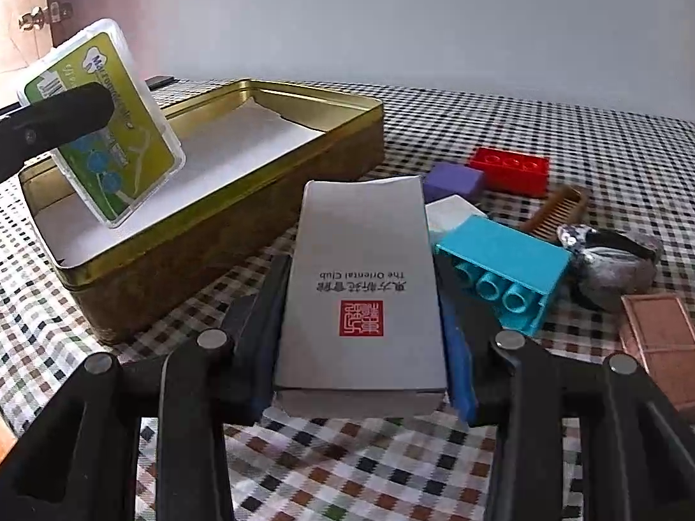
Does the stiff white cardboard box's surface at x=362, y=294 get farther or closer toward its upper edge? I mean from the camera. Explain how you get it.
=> Normal (right, down, forward): [-0.05, -0.60, -0.80]
Result: farther
